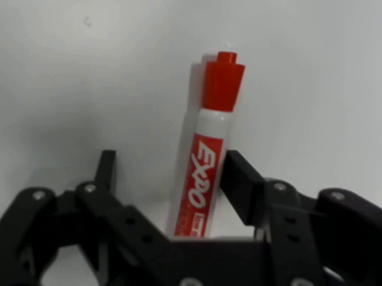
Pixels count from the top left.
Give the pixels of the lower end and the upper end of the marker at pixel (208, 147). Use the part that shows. (188, 242) and (228, 52)
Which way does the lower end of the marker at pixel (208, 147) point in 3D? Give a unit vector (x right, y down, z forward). x=-0.19, y=0.96, z=0.20
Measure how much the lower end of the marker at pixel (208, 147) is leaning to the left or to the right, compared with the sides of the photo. 12 degrees to the left.
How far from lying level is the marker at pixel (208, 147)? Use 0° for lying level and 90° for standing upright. 1 degree.
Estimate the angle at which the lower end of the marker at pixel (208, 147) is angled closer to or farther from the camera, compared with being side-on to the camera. 13 degrees farther from the camera.
